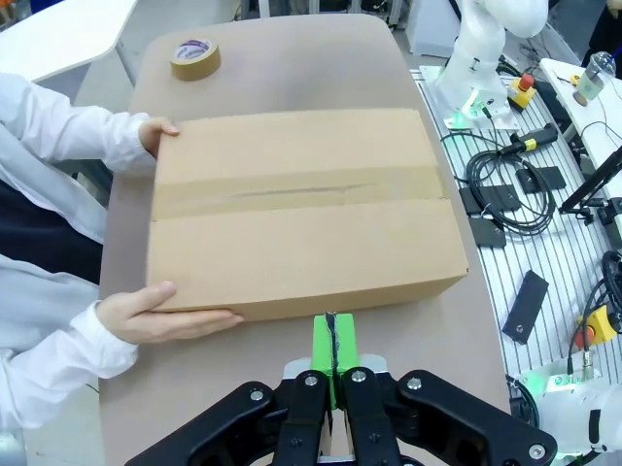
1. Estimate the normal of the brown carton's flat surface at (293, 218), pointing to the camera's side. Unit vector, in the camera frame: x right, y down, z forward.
[0.08, -0.35, -0.93]
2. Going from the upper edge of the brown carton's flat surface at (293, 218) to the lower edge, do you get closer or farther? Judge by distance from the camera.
Closer
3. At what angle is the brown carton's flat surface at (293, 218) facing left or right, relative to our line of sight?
Right by 2°
